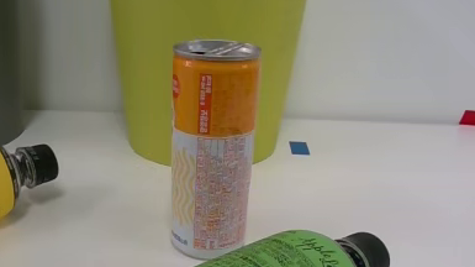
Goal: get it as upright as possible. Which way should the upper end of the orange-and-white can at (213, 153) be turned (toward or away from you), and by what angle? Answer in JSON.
{"turn": "none", "degrees": 0}
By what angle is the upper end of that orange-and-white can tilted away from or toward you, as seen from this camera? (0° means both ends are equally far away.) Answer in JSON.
{"direction": "toward", "degrees": 22}
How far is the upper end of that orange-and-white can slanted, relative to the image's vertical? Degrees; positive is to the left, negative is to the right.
-5
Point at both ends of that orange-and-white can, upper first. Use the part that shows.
(223, 40) and (204, 258)
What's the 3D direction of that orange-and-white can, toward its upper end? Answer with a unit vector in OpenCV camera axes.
[0.10, -0.94, -0.32]
